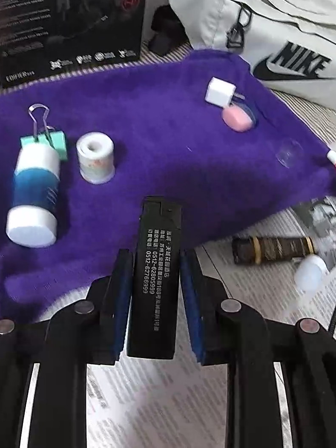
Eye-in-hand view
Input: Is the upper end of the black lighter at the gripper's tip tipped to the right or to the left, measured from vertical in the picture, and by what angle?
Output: 4° right
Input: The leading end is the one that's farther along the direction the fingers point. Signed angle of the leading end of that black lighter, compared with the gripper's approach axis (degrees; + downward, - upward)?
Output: -40
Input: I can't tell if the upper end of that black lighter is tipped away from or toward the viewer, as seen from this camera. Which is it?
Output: Away
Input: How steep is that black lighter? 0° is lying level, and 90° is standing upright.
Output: 1°
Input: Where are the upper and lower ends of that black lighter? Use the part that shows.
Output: (161,197) and (151,359)
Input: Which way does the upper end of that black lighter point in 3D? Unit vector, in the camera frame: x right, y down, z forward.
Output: [0.04, -0.89, 0.46]
